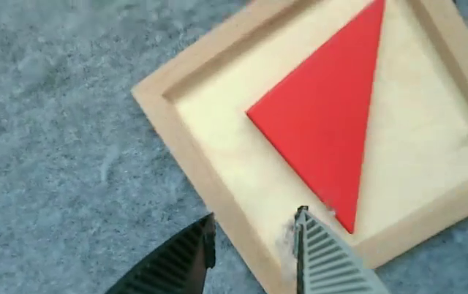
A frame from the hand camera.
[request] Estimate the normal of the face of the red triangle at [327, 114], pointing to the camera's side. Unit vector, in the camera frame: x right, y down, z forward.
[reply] [-0.02, 0.05, -1.00]
